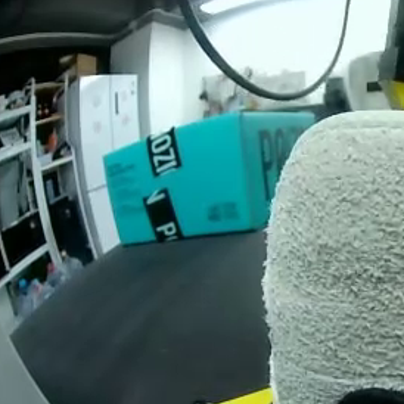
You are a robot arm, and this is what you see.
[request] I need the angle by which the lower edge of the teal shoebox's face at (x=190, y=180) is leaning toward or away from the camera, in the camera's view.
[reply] 14 deg away
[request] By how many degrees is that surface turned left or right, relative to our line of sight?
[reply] 34 deg left
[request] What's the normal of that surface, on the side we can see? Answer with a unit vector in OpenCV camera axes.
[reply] [-0.51, 0.26, -0.82]
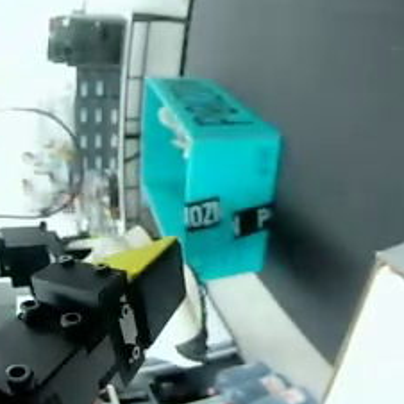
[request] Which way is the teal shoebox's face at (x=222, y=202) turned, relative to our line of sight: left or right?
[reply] right
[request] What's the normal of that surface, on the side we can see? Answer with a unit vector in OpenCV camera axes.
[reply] [0.33, 0.48, -0.81]
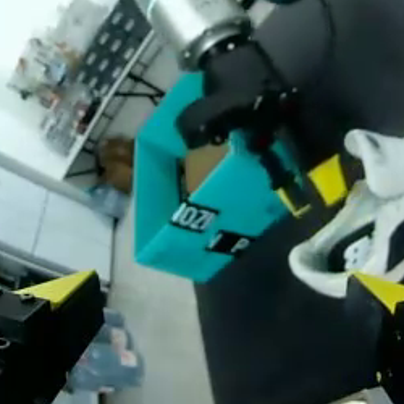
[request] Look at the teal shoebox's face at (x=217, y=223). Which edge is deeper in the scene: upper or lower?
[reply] lower
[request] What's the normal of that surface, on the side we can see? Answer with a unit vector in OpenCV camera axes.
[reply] [0.15, 0.69, -0.71]
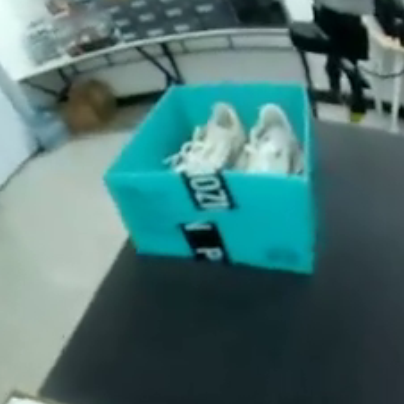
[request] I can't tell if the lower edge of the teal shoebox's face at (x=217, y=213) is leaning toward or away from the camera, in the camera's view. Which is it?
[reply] away
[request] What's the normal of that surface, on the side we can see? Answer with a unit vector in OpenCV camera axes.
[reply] [-0.25, 0.59, -0.77]
